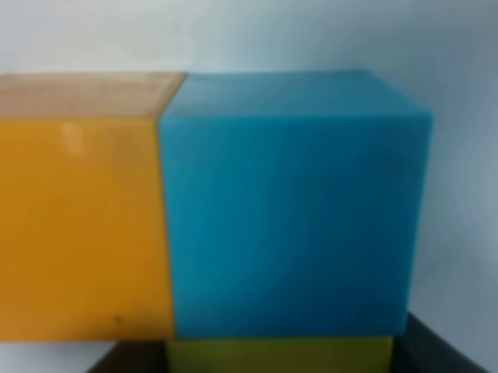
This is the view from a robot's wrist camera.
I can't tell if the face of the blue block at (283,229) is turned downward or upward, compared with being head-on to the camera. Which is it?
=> Down.
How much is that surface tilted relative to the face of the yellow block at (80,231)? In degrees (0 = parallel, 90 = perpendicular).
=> 3 degrees.
